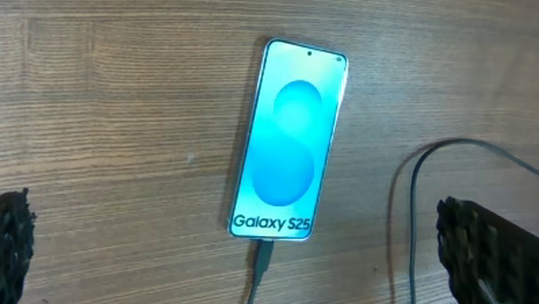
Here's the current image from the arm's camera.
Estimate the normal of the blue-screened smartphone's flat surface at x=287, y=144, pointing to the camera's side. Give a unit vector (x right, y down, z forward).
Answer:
(0.40, 0.27, -0.88)
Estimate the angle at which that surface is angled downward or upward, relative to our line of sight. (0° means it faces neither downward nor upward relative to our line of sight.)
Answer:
16 deg down.
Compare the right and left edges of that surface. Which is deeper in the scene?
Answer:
Right.
